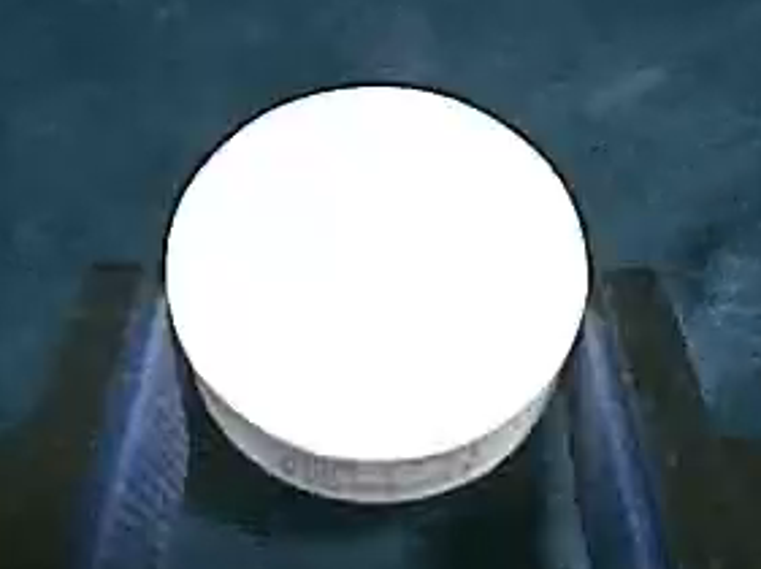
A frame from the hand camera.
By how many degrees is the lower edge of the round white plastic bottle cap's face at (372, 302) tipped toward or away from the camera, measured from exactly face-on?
20 deg toward
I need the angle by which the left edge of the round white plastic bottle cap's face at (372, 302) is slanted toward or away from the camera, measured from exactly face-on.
3 deg toward
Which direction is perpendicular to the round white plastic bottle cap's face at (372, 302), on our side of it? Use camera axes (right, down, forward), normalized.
x=0.05, y=-0.35, z=-0.94
